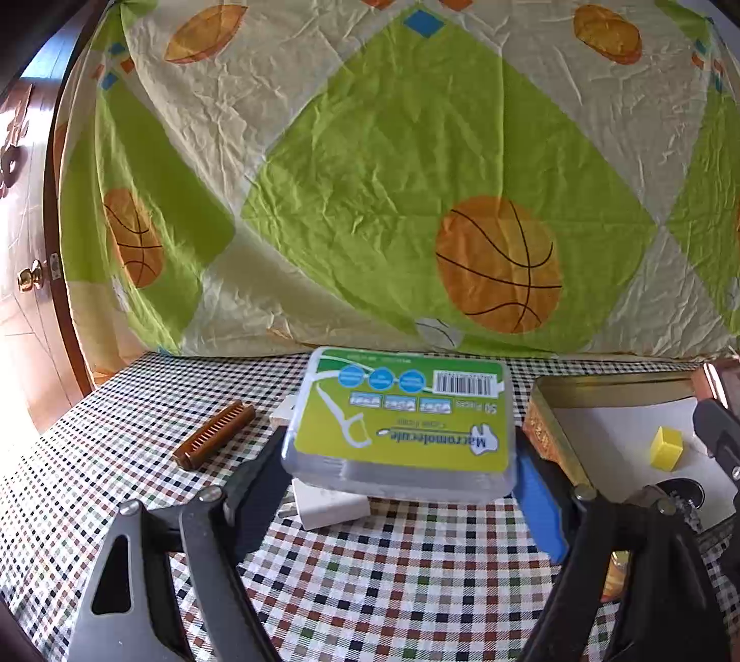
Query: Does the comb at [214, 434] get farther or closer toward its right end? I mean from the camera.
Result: Farther
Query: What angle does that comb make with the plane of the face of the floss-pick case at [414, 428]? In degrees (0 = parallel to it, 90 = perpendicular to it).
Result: 27 degrees
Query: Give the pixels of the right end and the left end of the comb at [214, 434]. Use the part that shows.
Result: [251, 403] and [178, 465]
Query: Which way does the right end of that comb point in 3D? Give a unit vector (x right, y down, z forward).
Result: (0.40, -0.35, 0.85)
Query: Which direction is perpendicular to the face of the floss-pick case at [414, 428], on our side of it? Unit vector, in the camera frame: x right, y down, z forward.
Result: (-0.09, -0.65, -0.76)
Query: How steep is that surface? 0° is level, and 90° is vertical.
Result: 27 degrees
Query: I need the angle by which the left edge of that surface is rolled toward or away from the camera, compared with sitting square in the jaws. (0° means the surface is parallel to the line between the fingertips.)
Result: Away by 2 degrees
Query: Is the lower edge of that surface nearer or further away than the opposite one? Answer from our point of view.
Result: Nearer
